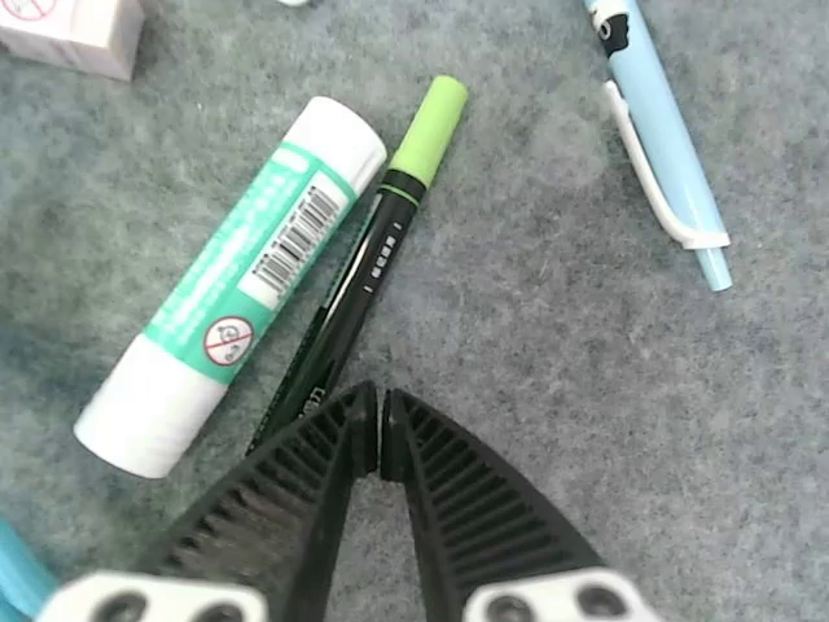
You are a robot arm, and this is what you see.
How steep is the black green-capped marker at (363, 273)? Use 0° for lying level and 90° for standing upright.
2°.
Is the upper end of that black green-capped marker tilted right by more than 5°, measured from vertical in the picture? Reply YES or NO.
YES
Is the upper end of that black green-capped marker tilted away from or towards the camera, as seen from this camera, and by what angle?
6° away.
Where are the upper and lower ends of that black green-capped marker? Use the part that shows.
(458, 81) and (268, 463)
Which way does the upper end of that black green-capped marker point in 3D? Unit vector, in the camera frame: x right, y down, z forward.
x=0.43, y=-0.90, z=0.08
